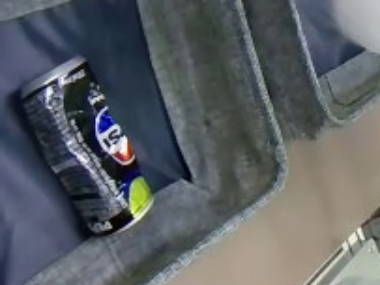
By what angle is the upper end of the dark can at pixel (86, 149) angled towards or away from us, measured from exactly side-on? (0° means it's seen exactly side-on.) 11° towards
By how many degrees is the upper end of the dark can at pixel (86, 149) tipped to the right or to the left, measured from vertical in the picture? 29° left
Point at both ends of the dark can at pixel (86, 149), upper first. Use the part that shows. (46, 71) and (131, 226)
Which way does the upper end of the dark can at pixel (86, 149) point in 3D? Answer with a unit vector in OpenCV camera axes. [-0.48, -0.84, -0.26]
